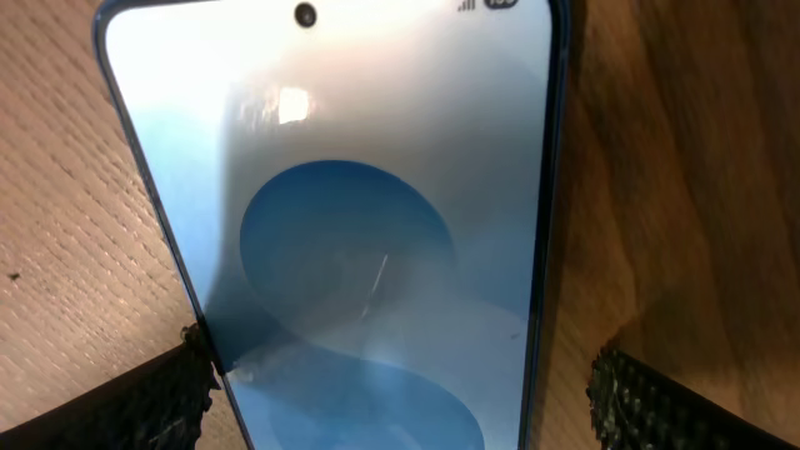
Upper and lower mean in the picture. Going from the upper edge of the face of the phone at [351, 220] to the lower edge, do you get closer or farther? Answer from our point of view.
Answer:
farther
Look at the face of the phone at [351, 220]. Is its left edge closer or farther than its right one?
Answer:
farther
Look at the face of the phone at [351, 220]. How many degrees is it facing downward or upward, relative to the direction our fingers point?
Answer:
down by 2°
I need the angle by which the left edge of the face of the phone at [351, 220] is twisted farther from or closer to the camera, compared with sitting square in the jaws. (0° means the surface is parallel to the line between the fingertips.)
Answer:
farther by 6°
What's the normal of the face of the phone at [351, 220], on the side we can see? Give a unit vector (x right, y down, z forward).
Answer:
(-0.12, 0.46, -0.88)
